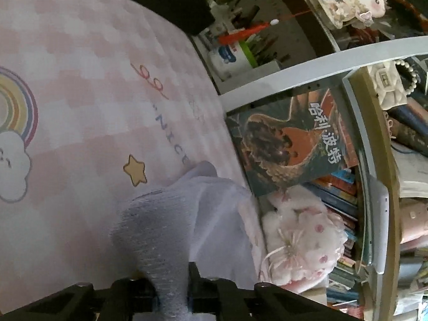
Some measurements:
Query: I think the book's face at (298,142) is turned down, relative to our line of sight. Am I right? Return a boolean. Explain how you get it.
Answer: Normal (right, down, forward): [-0.15, -0.14, -0.98]
Result: False
